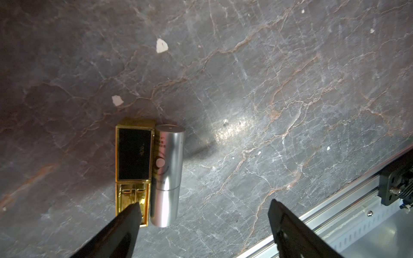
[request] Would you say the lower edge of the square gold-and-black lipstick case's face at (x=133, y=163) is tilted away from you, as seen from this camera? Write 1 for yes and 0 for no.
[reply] 1
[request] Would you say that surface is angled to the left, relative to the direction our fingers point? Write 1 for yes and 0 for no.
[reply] 0
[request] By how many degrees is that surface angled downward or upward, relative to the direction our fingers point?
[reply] Up by 10 degrees
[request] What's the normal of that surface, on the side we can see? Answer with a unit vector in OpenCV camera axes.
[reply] x=0.27, y=0.28, z=-0.92
